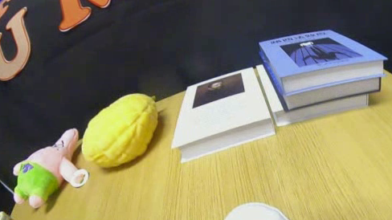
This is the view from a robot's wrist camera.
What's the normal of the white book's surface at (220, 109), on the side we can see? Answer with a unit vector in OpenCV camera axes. (-0.39, -0.82, -0.41)
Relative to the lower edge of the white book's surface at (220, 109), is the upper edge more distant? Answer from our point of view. Yes.
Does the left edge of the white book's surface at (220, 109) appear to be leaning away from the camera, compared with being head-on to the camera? Yes.
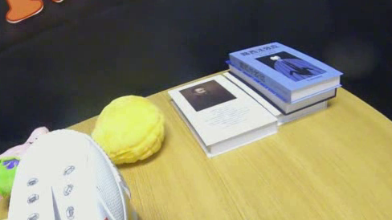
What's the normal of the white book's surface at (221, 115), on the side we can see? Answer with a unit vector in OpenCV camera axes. (-0.18, -0.82, -0.54)
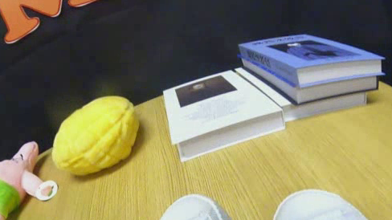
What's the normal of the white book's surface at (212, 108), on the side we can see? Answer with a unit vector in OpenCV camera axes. (-0.32, -0.86, -0.40)
